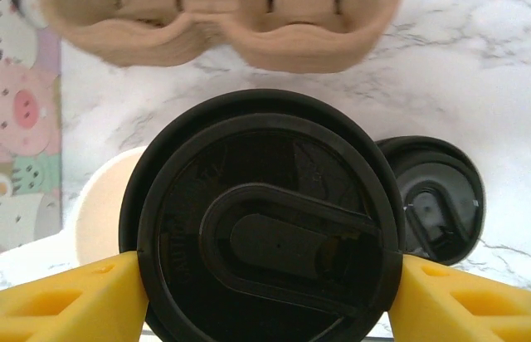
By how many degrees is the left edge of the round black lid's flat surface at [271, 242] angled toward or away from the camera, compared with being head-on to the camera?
0 deg.

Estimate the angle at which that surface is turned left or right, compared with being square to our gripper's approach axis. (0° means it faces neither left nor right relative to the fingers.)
1 deg left.

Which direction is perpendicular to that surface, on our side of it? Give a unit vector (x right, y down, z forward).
[-0.02, 0.05, -1.00]

